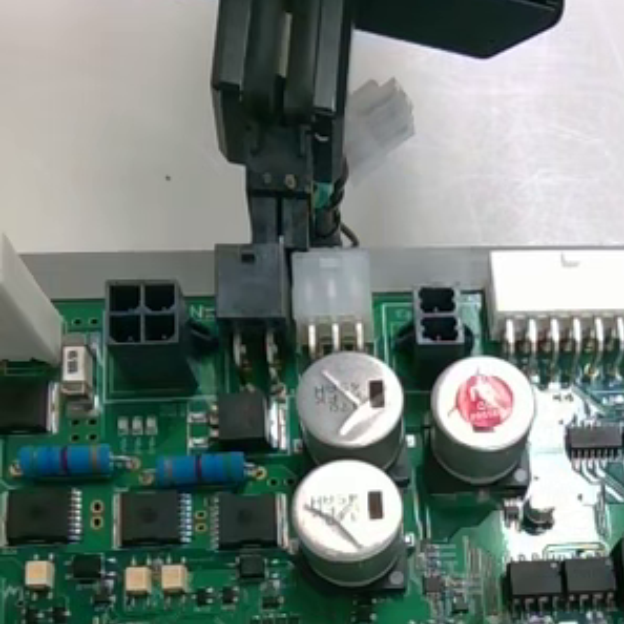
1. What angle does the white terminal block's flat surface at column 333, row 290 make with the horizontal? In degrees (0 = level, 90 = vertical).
3°.
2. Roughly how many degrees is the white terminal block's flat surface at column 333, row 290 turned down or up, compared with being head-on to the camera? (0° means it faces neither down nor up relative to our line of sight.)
35° up.
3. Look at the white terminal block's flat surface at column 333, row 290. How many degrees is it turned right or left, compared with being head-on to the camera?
1° left.
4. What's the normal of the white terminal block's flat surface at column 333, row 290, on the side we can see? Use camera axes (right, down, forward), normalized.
(-0.03, -0.56, -0.83)
